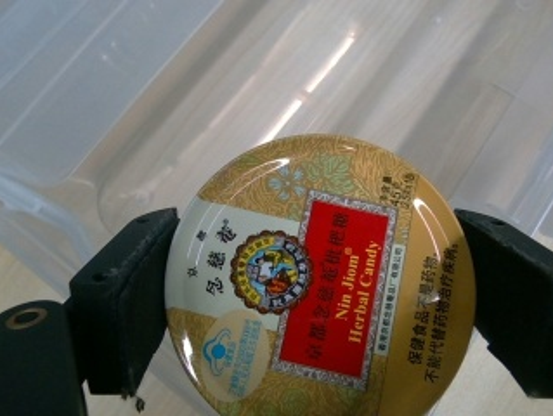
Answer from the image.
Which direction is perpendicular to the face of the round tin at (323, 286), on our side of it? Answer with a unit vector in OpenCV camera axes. [-0.02, -0.11, -0.99]
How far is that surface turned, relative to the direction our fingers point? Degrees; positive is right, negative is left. -1
